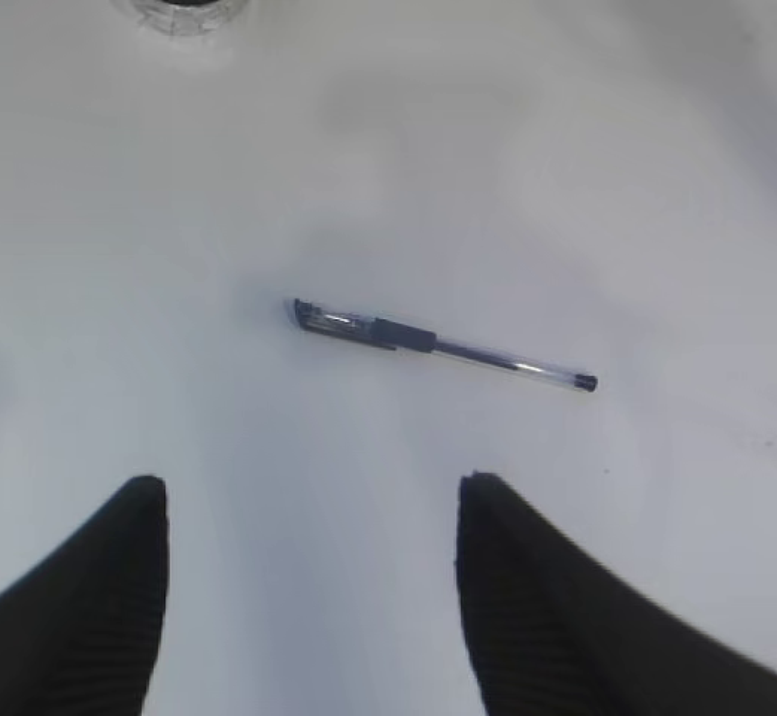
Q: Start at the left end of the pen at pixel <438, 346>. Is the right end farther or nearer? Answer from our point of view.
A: Farther
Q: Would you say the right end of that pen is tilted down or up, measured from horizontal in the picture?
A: Down
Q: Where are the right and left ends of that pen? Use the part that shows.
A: <598, 383> and <292, 312>
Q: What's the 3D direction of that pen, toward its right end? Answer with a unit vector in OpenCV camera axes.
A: [0.93, 0.21, 0.31]
